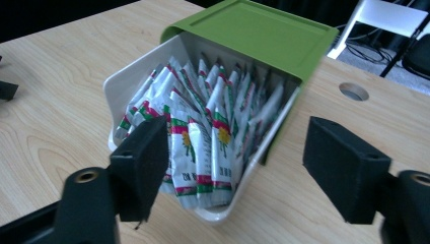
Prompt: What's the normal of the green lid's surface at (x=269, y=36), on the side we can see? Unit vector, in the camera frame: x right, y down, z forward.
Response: (0.07, -0.69, -0.72)

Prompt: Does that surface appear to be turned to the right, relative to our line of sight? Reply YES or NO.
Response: YES

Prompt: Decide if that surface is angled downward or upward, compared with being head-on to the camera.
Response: up

